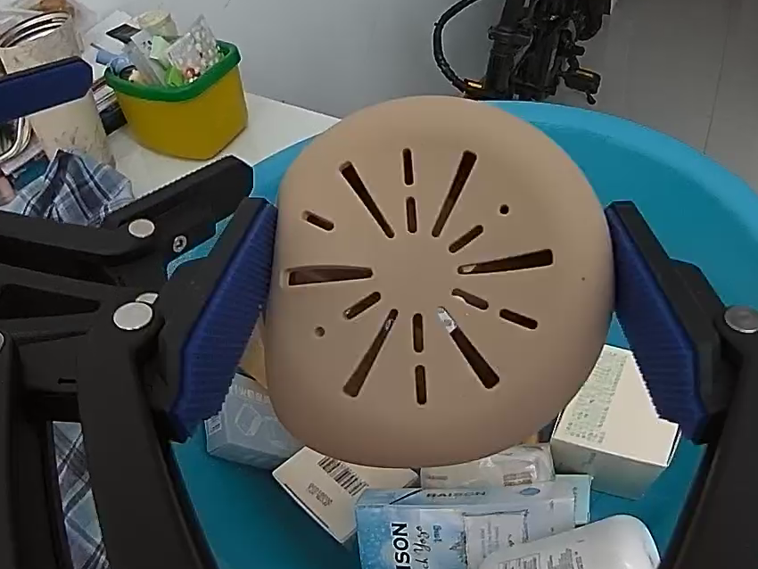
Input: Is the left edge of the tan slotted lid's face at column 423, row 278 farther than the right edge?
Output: yep
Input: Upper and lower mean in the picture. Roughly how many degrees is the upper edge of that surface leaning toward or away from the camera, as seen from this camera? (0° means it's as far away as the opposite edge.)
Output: away from the camera by 11°
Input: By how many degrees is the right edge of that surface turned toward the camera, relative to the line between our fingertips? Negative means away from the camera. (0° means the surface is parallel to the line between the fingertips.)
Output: 8
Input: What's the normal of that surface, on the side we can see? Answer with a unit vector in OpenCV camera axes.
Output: x=-0.23, y=-0.18, z=-0.96
